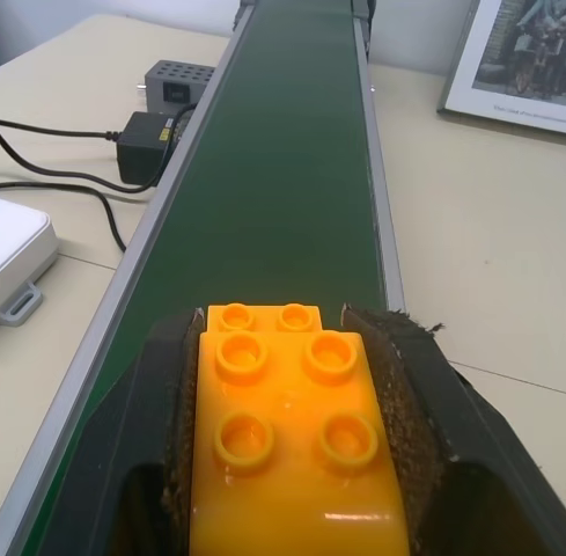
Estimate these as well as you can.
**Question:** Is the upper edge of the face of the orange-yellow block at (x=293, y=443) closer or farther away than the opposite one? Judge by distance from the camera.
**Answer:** farther away

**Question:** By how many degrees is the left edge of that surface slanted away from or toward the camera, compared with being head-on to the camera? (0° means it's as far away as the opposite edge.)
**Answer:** 4° toward

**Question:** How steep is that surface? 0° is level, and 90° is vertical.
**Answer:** 6°

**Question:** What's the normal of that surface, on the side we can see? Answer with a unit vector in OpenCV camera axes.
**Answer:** [0.04, -0.74, -0.67]

